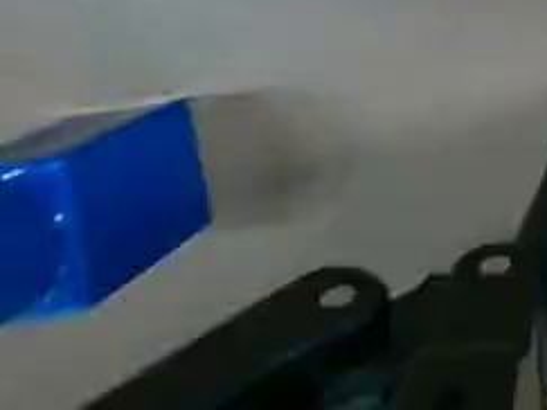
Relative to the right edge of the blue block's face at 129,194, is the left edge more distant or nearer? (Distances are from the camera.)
Nearer
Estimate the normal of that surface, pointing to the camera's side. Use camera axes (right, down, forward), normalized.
x=0.87, y=-0.19, z=-0.46
